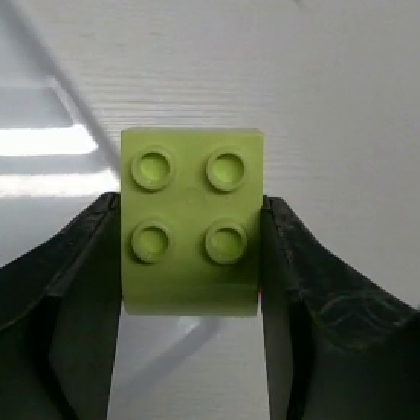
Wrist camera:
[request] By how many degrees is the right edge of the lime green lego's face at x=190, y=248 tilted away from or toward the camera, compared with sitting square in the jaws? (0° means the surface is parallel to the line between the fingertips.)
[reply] 1° away from the camera.
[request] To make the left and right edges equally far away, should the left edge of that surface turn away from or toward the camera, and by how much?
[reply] Turn it 2° toward the camera.
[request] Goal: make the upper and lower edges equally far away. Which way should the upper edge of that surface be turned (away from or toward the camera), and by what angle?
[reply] Turn it 20° away from the camera.
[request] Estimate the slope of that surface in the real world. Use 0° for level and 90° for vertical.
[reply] 23°.
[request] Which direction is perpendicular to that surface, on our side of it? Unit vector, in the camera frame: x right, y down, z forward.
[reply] [0.00, 0.28, -0.96]
